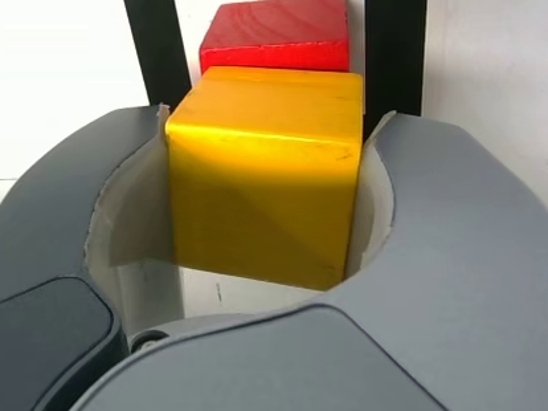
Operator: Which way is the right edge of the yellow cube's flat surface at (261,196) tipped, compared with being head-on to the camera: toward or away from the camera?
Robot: Toward the camera.
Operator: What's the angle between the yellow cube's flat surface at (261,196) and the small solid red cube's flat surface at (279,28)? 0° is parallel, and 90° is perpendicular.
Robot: 84°.
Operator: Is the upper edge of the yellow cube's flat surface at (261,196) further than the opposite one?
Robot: No.
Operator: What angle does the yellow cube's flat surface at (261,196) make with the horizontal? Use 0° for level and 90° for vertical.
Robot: 10°.
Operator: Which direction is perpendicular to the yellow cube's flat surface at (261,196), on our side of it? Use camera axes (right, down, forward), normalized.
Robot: [-0.17, 0.51, -0.84]
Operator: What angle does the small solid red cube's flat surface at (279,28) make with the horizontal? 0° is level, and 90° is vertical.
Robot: 89°.
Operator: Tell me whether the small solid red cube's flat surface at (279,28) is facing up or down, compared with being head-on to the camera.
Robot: Up.
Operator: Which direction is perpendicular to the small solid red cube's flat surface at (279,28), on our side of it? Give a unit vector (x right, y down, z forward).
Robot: [-0.03, -0.80, -0.61]
